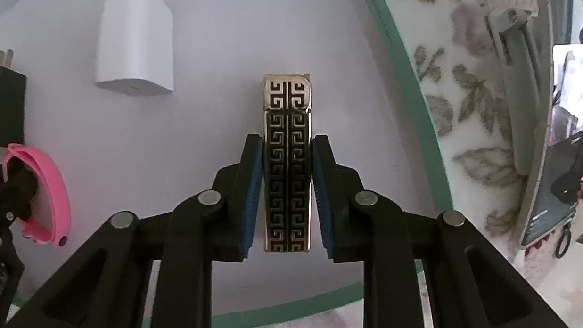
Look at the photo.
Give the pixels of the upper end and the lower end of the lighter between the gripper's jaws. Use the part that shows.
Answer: (287, 74) and (285, 252)
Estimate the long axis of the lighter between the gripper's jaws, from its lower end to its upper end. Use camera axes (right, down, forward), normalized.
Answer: (0.01, -0.99, -0.16)
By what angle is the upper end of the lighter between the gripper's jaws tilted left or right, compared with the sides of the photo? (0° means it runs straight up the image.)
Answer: right by 1 deg
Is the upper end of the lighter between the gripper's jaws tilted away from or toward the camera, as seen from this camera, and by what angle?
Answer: toward by 10 deg
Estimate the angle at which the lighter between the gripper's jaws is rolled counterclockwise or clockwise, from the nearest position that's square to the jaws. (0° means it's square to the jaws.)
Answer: clockwise by 1 deg
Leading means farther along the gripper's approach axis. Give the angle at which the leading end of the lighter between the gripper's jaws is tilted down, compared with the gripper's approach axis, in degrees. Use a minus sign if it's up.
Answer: -65
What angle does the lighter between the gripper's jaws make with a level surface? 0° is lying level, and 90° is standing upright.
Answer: 3 deg
